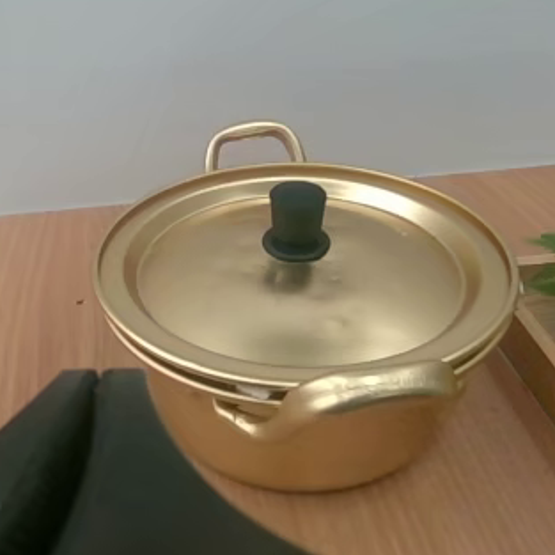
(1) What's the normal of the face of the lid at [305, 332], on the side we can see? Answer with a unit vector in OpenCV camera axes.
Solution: (-0.02, -0.83, -0.56)
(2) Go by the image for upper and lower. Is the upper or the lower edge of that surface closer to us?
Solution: The lower edge.
